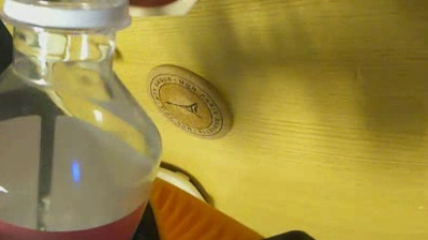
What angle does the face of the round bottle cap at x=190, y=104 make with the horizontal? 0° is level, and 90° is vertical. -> 1°
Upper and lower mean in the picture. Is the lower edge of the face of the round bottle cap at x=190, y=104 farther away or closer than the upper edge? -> Farther away
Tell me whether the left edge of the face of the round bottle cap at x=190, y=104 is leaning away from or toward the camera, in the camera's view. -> Away
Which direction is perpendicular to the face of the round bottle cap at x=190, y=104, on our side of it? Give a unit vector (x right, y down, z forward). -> [-0.55, 0.65, -0.52]
